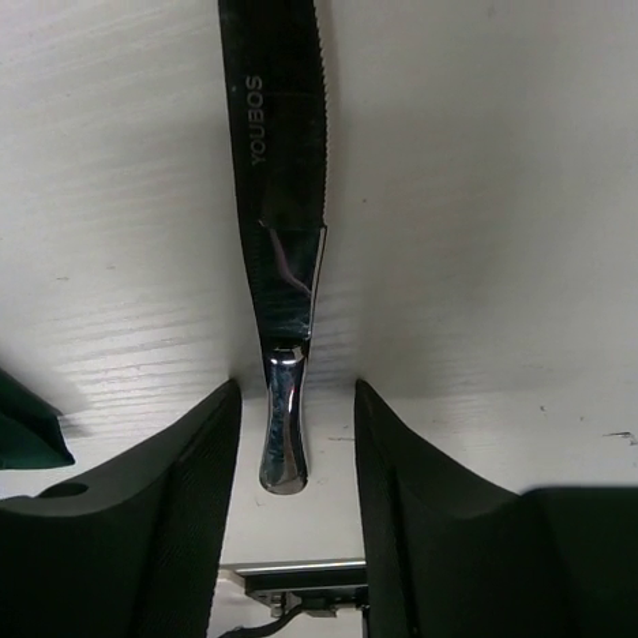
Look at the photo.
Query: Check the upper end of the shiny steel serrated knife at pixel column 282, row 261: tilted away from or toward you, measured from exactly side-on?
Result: Toward.
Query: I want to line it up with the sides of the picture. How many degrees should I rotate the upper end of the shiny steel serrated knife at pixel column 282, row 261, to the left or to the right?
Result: Turn it right by 2°.
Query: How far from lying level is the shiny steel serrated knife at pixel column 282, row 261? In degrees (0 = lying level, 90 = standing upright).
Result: 2°.
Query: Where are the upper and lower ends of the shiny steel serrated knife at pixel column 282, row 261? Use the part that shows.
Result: column 276, row 0 and column 289, row 494
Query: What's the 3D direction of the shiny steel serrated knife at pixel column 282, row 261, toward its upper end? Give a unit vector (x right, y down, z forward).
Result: [0.03, -0.65, -0.76]
